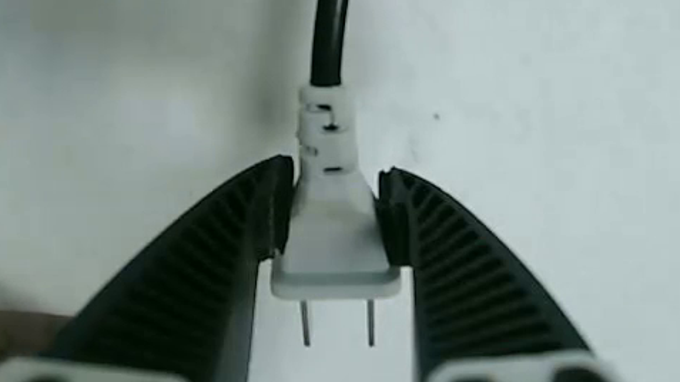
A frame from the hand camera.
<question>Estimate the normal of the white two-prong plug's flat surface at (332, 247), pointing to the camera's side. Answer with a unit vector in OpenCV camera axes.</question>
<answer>(-0.04, -0.09, -1.00)</answer>
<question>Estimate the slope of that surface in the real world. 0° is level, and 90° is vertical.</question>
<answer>42°</answer>
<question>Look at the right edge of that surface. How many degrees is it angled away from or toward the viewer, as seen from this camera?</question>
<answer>3° toward</answer>
